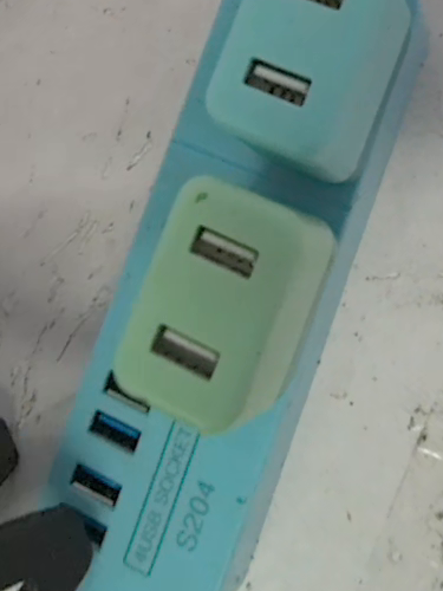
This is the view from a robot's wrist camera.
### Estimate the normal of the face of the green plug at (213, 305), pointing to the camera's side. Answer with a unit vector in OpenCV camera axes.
(-0.29, 0.04, -0.96)

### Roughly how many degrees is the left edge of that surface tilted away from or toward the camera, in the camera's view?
17° away from the camera

